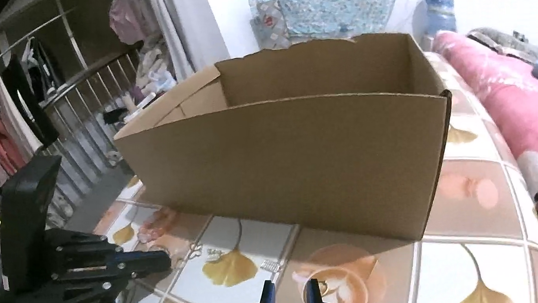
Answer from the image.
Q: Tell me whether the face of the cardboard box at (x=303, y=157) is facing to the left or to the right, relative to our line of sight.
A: left
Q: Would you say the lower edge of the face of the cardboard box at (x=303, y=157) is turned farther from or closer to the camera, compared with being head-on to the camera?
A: farther
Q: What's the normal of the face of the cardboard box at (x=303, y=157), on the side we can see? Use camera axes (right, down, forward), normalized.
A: [-0.36, 0.65, -0.67]
